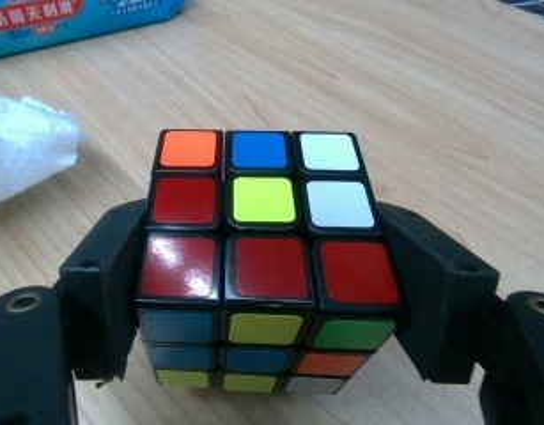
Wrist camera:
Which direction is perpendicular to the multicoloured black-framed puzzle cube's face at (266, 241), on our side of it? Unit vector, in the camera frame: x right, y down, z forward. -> (0.12, -0.60, -0.79)
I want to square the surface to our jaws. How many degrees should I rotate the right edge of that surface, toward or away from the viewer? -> 0°
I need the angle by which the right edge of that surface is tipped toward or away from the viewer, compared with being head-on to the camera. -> Away from the viewer by 7°
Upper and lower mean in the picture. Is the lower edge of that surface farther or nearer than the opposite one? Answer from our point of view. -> Nearer
